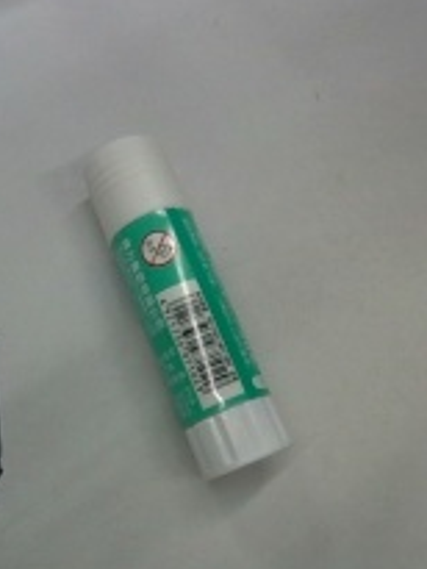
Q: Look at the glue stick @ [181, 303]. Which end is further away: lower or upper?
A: Upper.
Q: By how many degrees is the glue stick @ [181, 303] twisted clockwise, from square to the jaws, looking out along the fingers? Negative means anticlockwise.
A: -26
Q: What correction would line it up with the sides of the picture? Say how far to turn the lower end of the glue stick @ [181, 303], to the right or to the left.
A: Turn it 23° left.
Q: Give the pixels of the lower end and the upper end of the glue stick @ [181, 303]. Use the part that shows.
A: [249, 462] and [112, 141]
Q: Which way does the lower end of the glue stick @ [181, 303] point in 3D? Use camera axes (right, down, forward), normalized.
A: [0.39, 0.87, -0.30]
